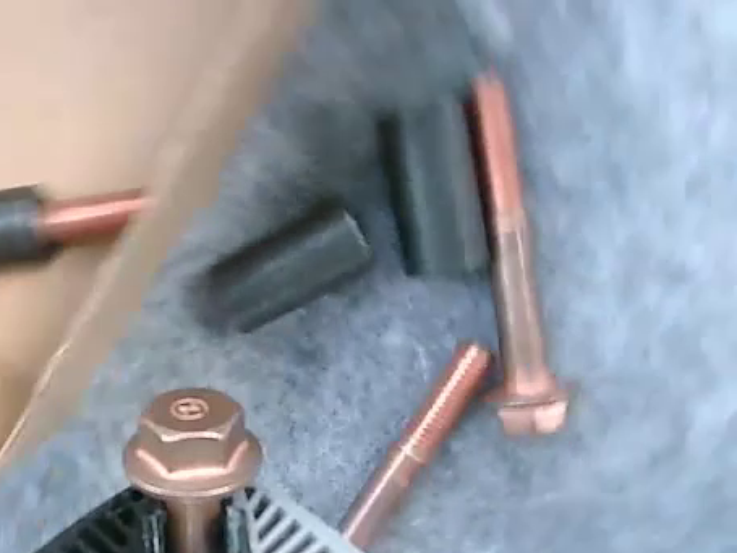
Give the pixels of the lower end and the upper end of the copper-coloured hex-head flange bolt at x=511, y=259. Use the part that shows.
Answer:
x=533, y=435 and x=488, y=73
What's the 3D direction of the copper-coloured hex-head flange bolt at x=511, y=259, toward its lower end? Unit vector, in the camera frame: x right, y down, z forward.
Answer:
x=0.17, y=0.98, z=0.06
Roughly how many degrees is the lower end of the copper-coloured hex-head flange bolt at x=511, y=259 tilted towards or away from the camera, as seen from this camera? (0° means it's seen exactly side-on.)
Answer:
5 degrees away from the camera
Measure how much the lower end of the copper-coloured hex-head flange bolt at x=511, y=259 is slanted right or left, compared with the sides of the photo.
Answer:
7 degrees right
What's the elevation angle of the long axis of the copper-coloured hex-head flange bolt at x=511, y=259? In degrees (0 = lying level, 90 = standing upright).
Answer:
4 degrees
